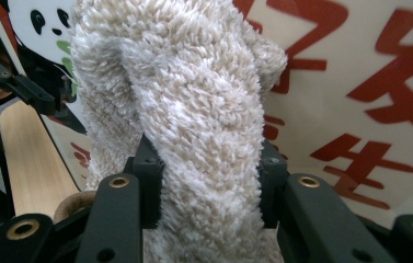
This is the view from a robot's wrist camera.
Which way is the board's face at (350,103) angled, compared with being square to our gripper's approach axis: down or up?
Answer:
Down.
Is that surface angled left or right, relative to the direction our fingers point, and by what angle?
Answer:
Left by 30°.
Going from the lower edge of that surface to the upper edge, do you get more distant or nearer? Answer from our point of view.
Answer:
Nearer.
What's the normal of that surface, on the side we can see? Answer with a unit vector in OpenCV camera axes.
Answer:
x=-0.39, y=0.62, z=-0.69
